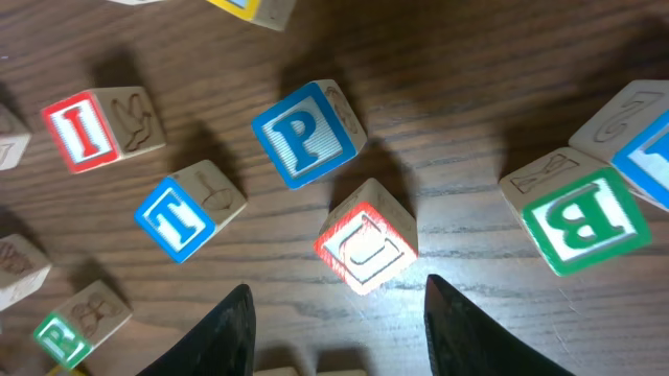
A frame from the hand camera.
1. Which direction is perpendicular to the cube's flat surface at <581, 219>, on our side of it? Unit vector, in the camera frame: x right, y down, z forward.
[-0.22, 0.31, -0.92]
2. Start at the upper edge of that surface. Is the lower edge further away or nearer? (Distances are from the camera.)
further away
